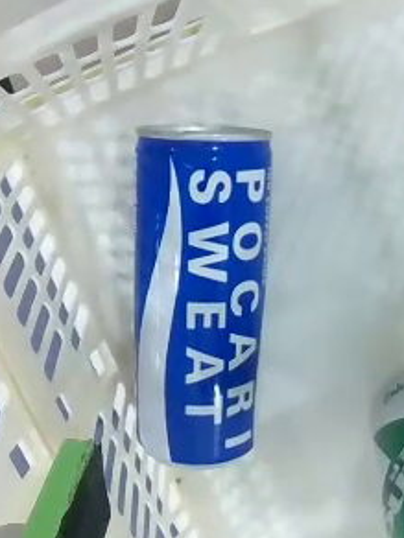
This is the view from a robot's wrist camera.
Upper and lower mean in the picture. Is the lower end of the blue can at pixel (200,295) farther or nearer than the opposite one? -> Farther.
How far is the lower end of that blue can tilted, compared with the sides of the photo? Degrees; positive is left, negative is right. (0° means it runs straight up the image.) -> 1
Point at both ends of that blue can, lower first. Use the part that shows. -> (198,465) and (204,126)
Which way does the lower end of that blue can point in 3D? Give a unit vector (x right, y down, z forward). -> [-0.02, 0.98, 0.22]
